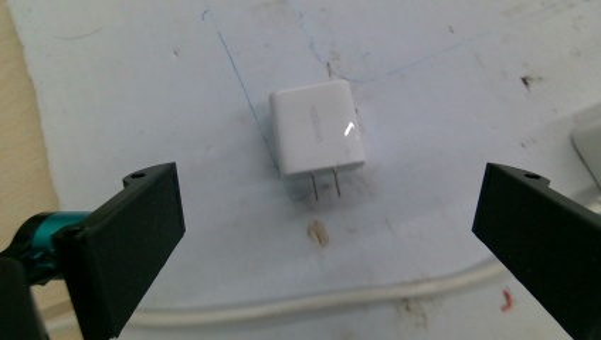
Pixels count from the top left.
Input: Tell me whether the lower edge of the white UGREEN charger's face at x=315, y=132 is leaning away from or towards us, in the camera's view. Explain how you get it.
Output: Normal (right, down, forward): x=-0.05, y=-0.19, z=-0.98
Result: Towards us
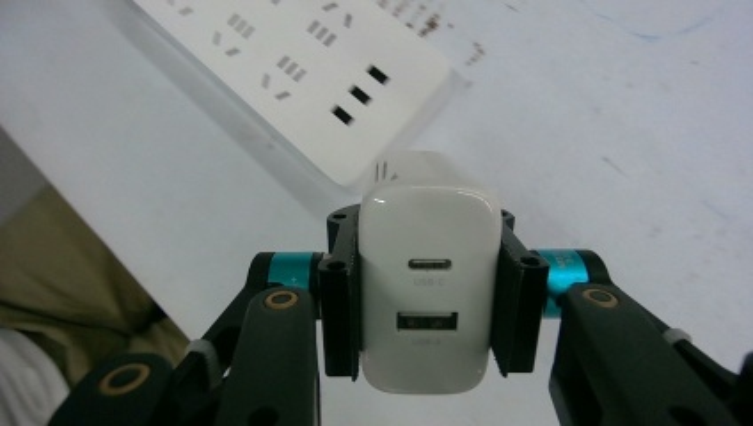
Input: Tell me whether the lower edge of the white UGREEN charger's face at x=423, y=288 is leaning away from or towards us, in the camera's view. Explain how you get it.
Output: Normal (right, down, forward): x=-0.01, y=0.27, z=-0.96
Result: Away from us
